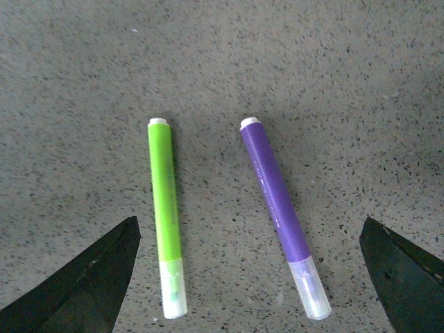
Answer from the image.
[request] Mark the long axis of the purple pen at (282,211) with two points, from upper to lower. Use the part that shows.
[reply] (248,117) and (321,319)
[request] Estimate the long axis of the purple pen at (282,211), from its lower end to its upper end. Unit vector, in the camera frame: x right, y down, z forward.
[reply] [-0.31, -0.93, 0.19]
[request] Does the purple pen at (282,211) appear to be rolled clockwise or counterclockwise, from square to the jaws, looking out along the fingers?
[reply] counterclockwise
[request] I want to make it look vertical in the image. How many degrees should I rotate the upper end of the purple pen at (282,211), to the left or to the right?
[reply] turn it to the right by 20°
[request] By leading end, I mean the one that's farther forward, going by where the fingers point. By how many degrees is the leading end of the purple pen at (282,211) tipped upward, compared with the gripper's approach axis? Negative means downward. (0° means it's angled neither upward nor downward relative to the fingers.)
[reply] 49
